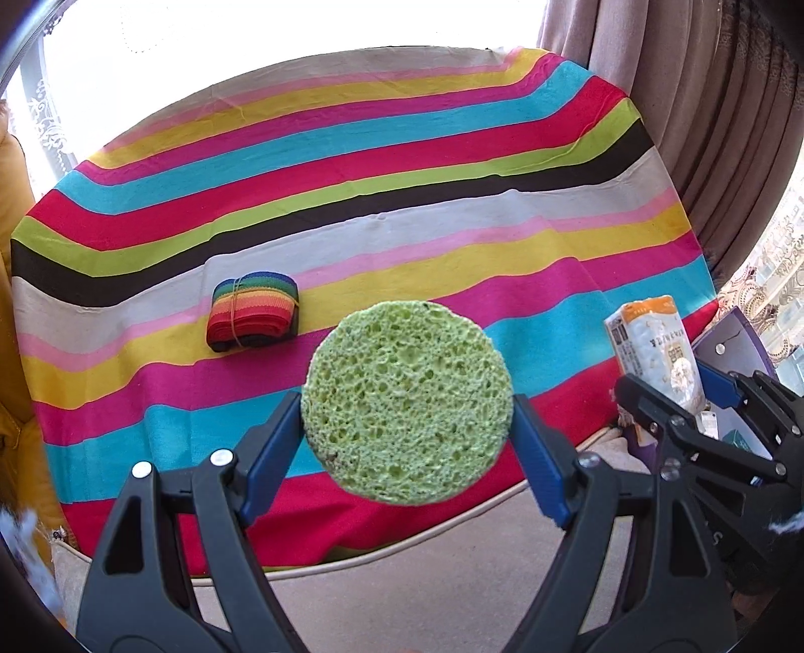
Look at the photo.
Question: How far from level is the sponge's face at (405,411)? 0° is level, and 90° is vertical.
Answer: 13 degrees

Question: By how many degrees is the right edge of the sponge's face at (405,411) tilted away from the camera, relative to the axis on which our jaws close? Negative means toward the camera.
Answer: -1

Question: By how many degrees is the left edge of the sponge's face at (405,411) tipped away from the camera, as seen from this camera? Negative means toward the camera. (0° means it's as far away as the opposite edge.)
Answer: 1

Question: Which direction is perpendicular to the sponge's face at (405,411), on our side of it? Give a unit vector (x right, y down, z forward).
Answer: [-0.02, -0.35, -0.94]

